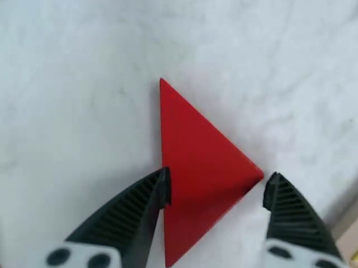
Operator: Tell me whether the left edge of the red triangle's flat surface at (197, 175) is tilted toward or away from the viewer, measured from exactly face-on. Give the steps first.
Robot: Normal (right, down, forward): x=-0.22, y=0.05, z=-0.97
Result: away
